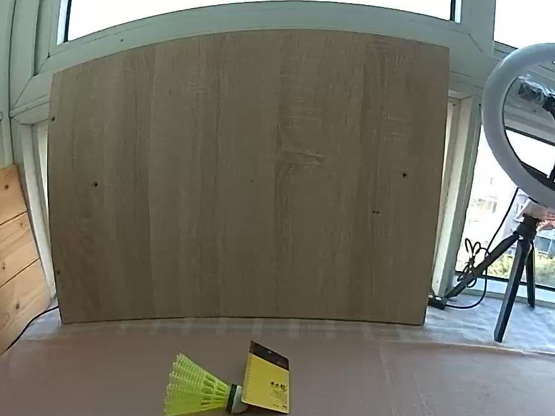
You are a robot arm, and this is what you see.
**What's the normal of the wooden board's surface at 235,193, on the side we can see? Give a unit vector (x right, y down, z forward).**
(-0.08, 0.02, -1.00)

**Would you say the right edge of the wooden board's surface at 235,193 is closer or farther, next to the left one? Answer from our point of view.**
Closer.

